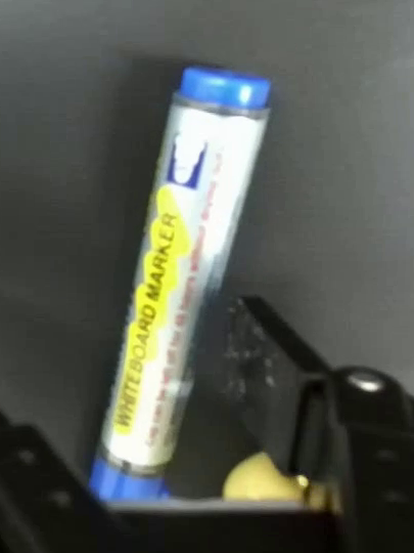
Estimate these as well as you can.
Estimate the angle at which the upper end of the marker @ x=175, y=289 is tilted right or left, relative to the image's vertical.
14° right
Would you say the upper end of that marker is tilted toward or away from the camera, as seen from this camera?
Toward
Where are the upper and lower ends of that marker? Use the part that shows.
x=230, y=71 and x=120, y=504
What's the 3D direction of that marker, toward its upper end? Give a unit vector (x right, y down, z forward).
(0.24, -0.91, -0.34)
